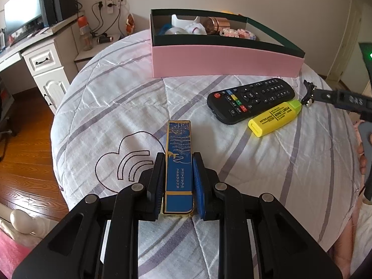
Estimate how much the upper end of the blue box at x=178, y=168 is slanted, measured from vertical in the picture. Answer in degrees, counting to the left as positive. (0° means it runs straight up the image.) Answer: 2
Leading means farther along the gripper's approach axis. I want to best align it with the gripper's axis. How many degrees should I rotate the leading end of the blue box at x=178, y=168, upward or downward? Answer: Turn it down by 30°
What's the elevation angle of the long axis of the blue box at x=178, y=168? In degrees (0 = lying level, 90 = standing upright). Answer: 3°
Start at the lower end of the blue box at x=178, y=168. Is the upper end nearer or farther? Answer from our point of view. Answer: Farther
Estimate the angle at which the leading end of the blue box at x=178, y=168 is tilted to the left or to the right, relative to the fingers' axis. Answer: Left by 1°
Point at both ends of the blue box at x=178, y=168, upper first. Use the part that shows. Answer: x=176, y=120 and x=179, y=215
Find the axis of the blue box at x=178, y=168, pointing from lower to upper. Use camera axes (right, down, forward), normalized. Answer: x=-0.06, y=-0.80, z=0.60
